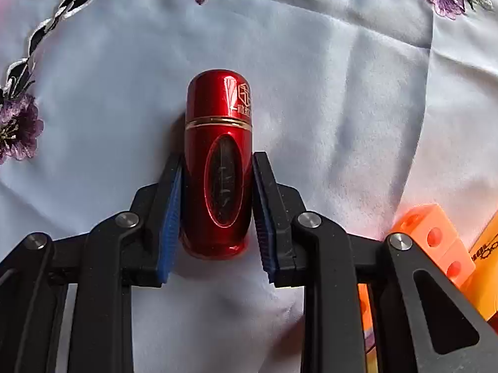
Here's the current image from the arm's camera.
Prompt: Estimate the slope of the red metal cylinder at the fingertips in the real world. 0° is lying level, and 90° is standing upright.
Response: 4°

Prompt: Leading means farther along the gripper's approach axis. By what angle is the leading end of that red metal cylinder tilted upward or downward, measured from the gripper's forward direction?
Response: up by 53°

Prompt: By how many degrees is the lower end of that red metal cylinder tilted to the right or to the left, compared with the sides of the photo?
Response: left by 3°

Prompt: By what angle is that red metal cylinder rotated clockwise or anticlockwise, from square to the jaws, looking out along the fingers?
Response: clockwise by 3°

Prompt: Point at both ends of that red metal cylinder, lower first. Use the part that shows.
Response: (212, 258) and (220, 69)

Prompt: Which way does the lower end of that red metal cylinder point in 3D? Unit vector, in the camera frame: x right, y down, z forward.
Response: (-0.02, 1.00, -0.05)

